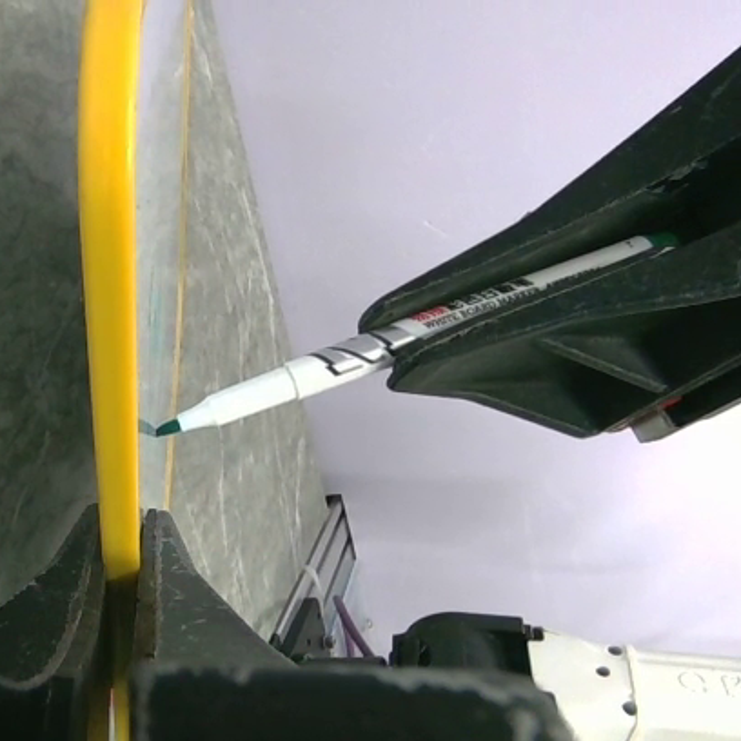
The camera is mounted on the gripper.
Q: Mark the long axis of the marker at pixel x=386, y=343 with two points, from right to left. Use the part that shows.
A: x=670, y=226 and x=157, y=436
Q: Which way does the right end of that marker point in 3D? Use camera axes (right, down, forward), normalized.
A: [0.89, -0.37, 0.26]
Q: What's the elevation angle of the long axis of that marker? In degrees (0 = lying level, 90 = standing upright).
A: 64 degrees
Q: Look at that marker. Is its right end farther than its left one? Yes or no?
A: Yes
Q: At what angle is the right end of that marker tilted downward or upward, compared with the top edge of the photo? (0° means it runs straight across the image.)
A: Up by 22 degrees
